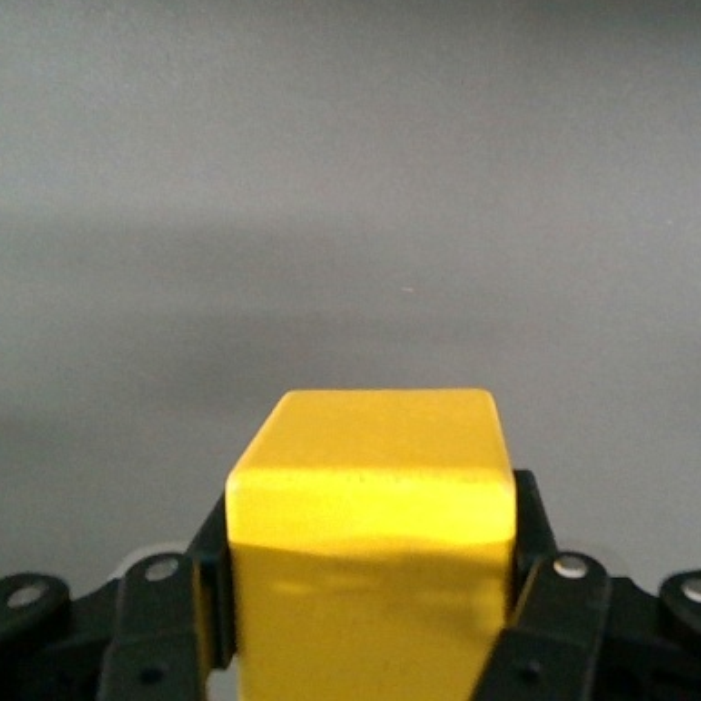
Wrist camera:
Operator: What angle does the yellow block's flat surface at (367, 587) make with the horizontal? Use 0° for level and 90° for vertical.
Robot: 4 deg.
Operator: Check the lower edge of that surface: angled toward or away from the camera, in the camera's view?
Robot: Away.
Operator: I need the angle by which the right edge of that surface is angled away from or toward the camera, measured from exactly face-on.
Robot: 6 deg toward.
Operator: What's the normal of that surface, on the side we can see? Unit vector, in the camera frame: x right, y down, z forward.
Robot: x=-0.11, y=0.26, z=-0.96
